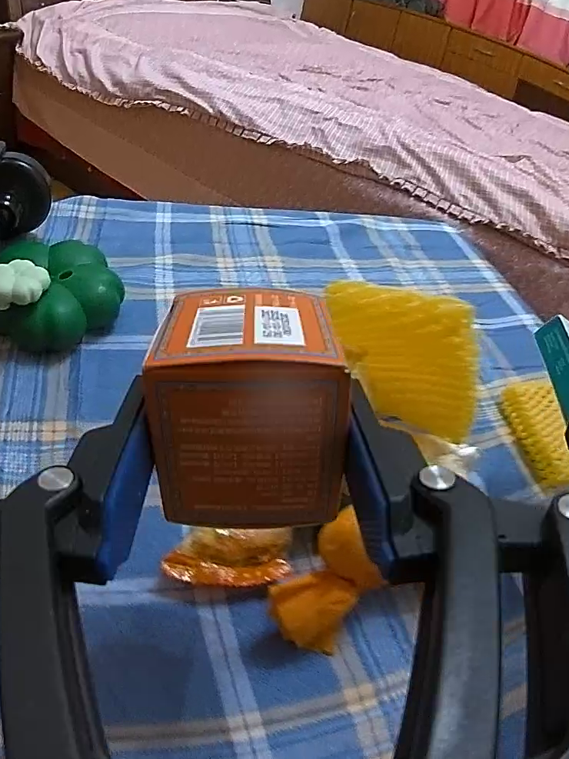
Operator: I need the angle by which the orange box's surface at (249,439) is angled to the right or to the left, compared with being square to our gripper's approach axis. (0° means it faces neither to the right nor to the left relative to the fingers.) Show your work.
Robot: Normal (right, down, forward): x=0.04, y=0.44, z=-0.90
Fingers: x=-0.07, y=-0.48, z=0.87
Result: To the left by 2 degrees
